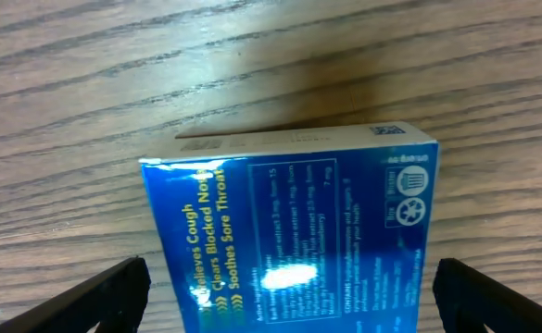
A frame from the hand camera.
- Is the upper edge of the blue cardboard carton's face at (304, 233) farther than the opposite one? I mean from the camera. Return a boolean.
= false
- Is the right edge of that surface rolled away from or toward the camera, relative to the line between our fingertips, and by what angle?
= 2° away
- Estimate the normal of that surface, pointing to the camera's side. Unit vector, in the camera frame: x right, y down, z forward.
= (-0.02, 0.30, -0.95)
